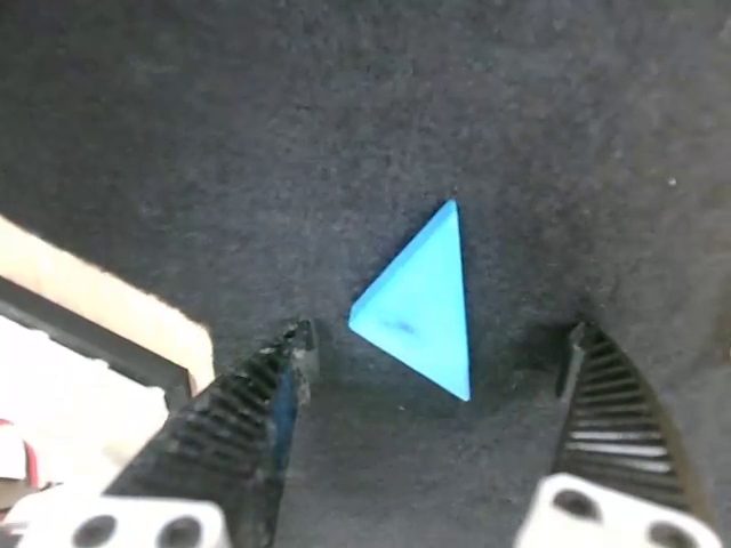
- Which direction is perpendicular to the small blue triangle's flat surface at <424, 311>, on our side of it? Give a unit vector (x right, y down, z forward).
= (-0.10, 0.46, -0.88)
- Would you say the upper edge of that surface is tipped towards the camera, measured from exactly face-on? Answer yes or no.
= Yes
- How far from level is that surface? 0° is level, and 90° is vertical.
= 2°
